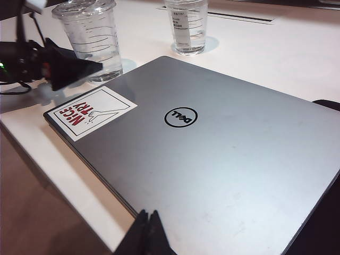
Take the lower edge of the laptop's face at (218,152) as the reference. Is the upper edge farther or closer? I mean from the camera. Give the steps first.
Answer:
Normal (right, down, forward): x=-0.13, y=-0.77, z=-0.63
Result: farther
